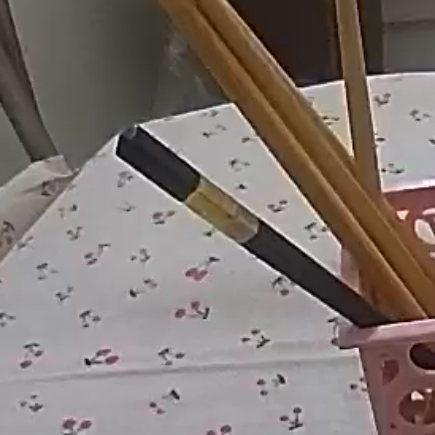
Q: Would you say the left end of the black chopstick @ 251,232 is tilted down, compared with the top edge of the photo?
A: No
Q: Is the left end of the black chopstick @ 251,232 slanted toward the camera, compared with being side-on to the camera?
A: Yes
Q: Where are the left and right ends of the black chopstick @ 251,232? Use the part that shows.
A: 120,135 and 383,329
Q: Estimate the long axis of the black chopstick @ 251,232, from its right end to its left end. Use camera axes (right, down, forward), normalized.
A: x=-0.73, y=-0.53, z=-0.43
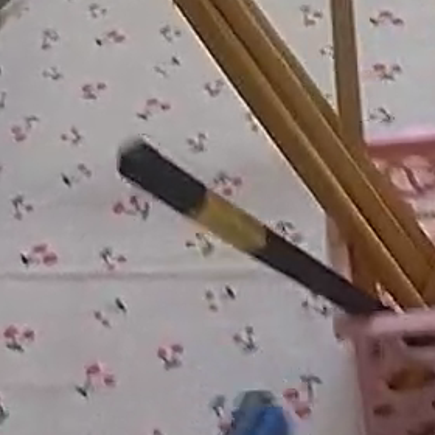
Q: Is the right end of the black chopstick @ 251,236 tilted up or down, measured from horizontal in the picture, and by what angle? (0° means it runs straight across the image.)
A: Down by 32°
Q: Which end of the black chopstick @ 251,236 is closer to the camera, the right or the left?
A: Left
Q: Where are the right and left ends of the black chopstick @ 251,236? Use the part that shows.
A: 383,318 and 120,151
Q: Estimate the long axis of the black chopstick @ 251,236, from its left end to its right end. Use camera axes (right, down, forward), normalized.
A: x=0.65, y=0.41, z=0.63
